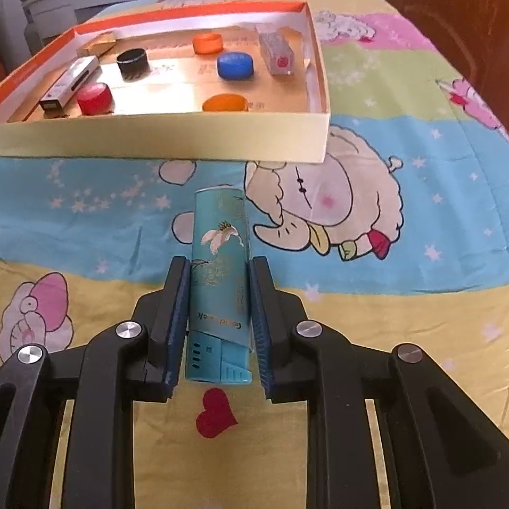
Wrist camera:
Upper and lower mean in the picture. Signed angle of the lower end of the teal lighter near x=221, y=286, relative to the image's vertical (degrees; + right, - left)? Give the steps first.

Ends: lower x=220, y=384; upper x=222, y=187
Result: -1

